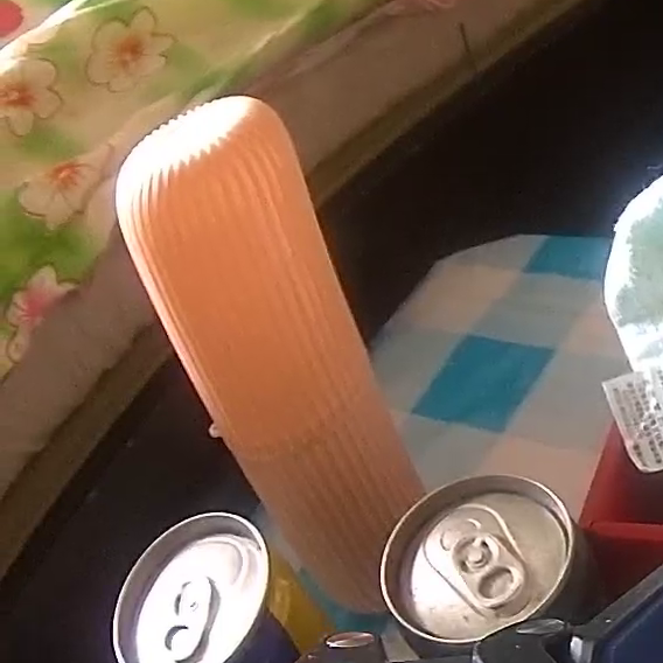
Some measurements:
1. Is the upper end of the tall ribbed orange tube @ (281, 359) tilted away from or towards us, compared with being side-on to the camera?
towards
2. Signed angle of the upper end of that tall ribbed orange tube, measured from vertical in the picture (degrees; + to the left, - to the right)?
20
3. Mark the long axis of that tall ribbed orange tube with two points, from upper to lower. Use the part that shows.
(210, 101) and (389, 605)
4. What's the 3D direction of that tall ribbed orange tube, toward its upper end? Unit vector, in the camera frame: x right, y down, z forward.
[-0.29, -0.82, -0.50]
